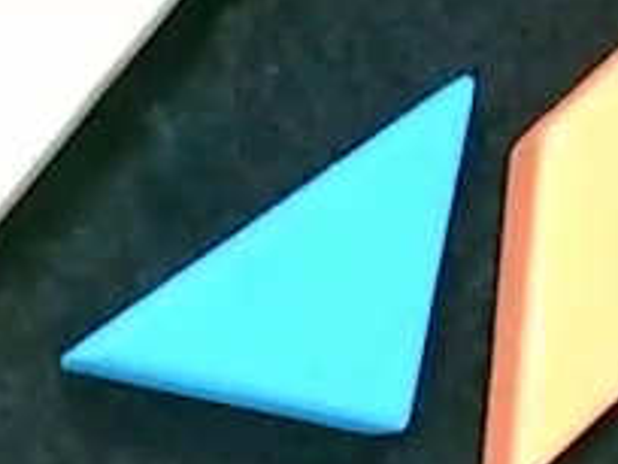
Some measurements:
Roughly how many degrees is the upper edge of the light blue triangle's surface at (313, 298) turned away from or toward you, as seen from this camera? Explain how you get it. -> Normal (right, down, forward): [0.26, -0.18, -0.95]
Result: 8 degrees away from me
